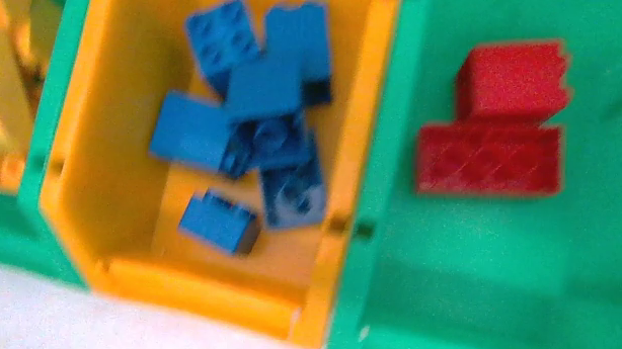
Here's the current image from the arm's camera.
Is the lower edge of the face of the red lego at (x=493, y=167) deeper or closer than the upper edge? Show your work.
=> Normal (right, down, forward): (-0.11, -0.28, -0.95)
Result: closer
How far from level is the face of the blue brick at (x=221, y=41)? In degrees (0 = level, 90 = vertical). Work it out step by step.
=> Normal (right, down, forward): (-0.06, -0.19, -0.98)
Up: (-0.11, -0.19, -0.98)
Result: 3 degrees
